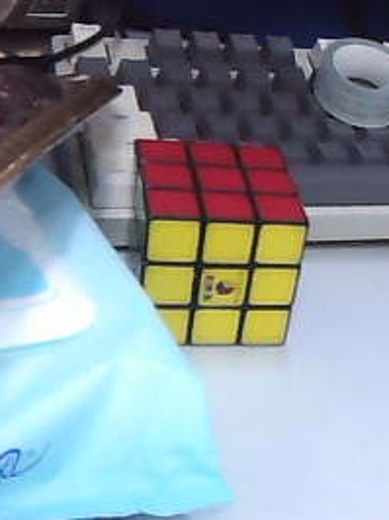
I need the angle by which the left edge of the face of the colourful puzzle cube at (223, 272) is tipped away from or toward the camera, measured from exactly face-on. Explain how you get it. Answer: Normal (right, down, forward): x=0.04, y=0.65, z=-0.76
Result: Toward the camera by 5 degrees.
